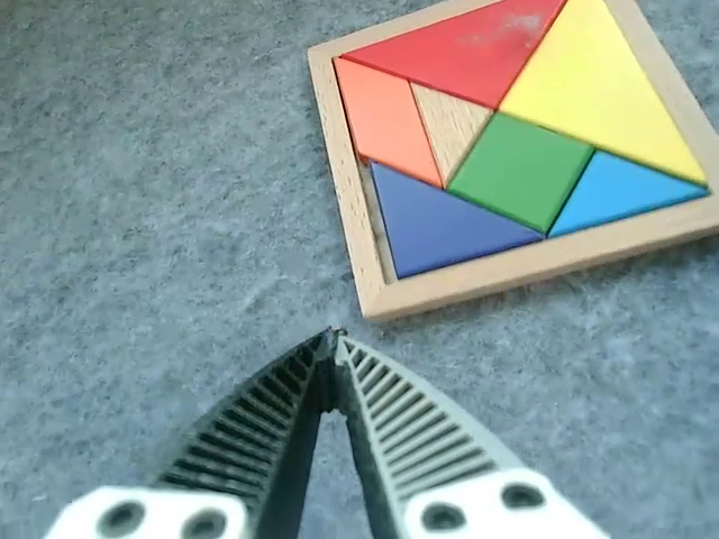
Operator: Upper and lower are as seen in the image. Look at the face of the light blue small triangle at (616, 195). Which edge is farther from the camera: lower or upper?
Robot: upper
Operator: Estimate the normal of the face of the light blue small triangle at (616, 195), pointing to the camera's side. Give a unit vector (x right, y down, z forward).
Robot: [-0.24, -0.35, -0.91]
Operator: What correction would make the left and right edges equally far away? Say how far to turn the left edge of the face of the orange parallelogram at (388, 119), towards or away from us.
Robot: turn it towards us by 12 deg
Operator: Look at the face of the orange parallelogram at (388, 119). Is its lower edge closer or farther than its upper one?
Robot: closer
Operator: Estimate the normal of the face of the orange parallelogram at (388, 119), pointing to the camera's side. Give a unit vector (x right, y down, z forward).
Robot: [-0.21, -0.37, -0.91]
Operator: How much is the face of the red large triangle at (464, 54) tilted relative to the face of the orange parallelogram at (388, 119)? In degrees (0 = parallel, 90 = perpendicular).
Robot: 2 deg
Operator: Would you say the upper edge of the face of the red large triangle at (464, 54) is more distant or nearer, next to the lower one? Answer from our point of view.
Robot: more distant
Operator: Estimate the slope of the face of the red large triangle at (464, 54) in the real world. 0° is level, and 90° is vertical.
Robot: 1 deg
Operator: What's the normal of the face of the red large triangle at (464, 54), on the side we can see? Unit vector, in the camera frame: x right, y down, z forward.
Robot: [-0.24, -0.37, -0.90]
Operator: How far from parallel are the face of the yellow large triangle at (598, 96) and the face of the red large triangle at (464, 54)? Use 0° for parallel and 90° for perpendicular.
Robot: 1 deg
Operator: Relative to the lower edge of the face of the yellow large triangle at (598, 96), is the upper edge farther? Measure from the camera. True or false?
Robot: true
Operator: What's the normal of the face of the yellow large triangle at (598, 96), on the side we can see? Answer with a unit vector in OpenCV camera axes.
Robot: [-0.22, -0.36, -0.90]
